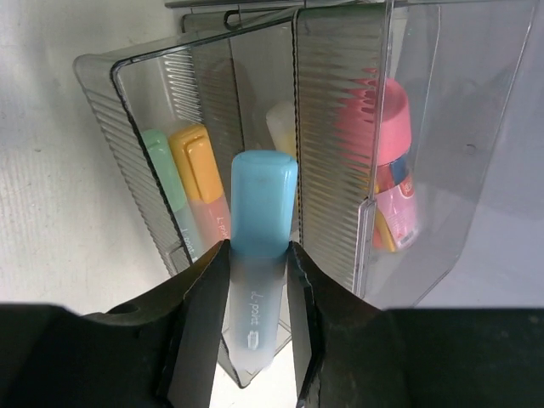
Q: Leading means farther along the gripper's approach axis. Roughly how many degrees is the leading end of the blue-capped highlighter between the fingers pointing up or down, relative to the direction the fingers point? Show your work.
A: Ends: upper 262,150; lower 251,371
Axis, lower to upper (right, down, forward): [0.06, -0.92, -0.39]
Fingers: [0.01, -0.77, 0.64]
Result: Up by 63°.
